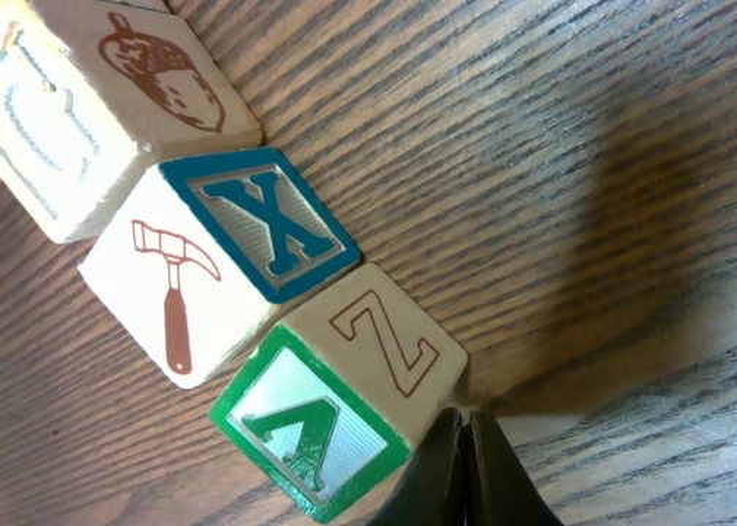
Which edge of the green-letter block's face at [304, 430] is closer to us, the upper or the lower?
upper

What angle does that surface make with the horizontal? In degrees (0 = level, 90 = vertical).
2 deg

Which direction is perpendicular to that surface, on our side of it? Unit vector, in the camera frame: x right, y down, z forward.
[-0.44, 0.29, -0.85]

